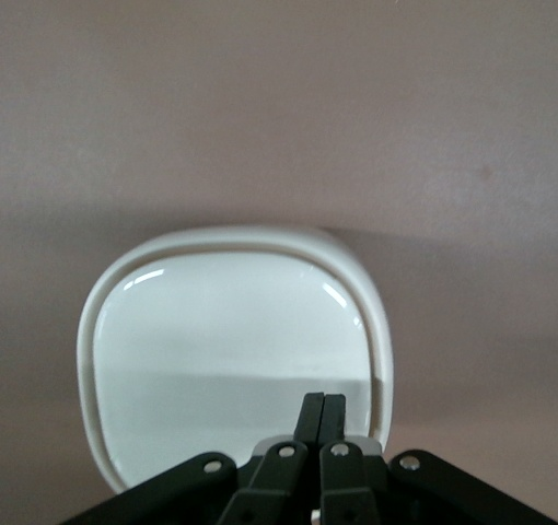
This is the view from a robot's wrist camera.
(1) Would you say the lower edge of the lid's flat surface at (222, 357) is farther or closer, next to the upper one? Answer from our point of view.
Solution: Farther
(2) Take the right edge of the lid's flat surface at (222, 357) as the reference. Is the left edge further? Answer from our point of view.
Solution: Yes
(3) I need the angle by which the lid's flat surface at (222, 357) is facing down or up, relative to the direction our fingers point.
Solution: Down by 1 degree
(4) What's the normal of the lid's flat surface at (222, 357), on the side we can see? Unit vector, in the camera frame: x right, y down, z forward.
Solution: [-0.16, 0.15, -0.98]
